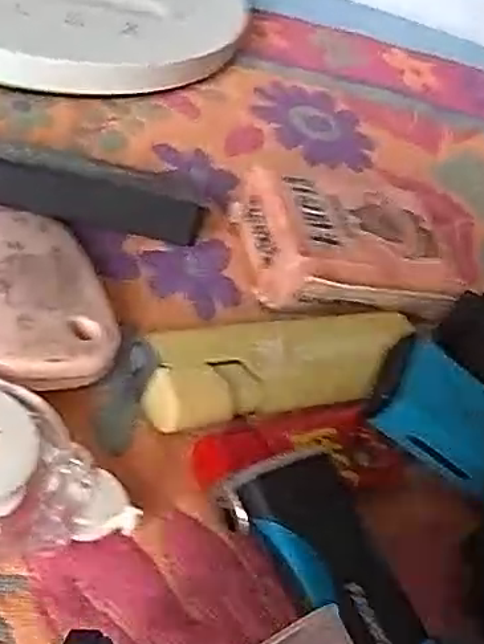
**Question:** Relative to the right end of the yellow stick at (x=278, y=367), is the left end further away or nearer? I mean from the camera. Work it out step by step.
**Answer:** Ends: left (x=139, y=392); right (x=417, y=343)
Axis, right to left (right, down, forward): x=-0.81, y=0.11, z=-0.57
Result: Nearer

